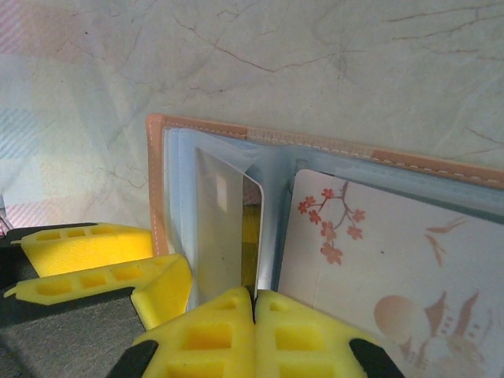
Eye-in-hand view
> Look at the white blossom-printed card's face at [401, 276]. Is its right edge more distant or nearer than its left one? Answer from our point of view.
nearer
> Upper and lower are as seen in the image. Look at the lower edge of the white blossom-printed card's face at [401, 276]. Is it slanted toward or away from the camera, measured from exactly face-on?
away
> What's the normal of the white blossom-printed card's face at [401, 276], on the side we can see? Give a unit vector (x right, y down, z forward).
[-0.65, 0.16, -0.74]
